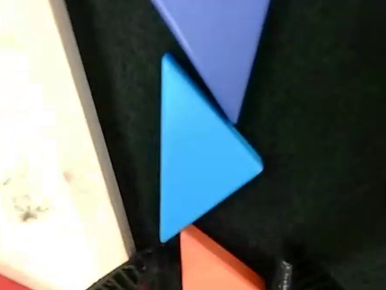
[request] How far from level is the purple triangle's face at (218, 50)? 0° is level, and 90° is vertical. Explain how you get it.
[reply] Normal (right, down, forward): x=0.00, y=0.41, z=-0.91
Up: x=-0.01, y=0.39, z=-0.92
Result: 2 deg
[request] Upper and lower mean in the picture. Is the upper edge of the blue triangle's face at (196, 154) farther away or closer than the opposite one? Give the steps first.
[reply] Normal (right, down, forward): x=-0.09, y=0.40, z=-0.91
Result: closer
